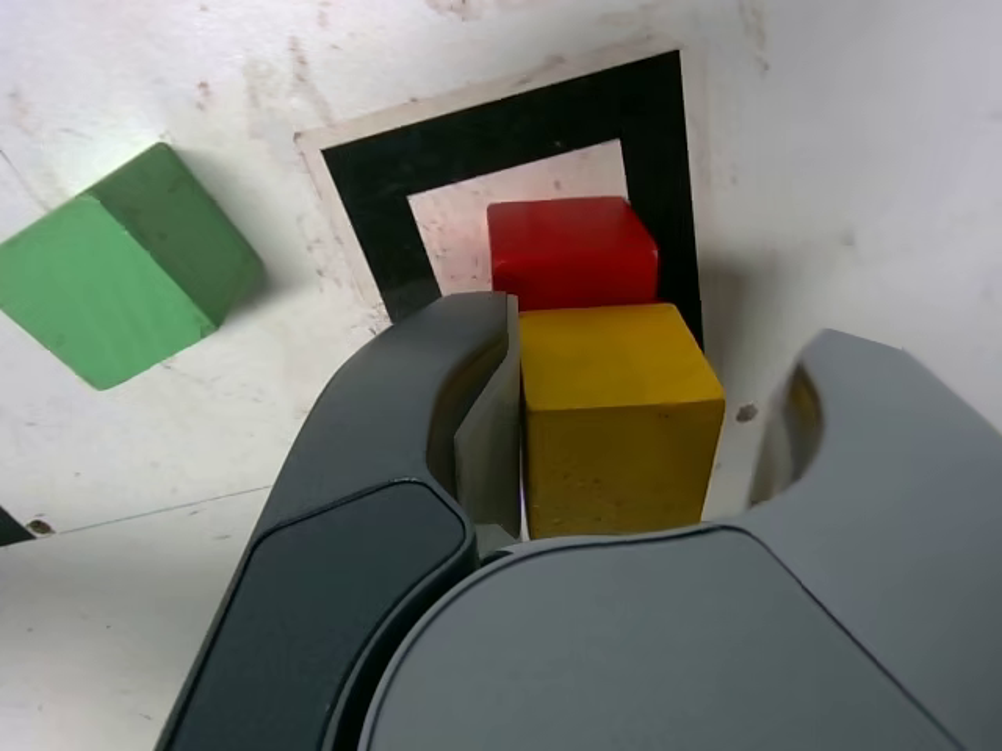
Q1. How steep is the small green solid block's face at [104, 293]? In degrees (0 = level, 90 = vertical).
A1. 2°

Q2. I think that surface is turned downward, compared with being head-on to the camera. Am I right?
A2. Yes

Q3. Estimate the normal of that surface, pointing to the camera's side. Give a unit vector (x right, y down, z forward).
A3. [0.08, 0.55, -0.83]

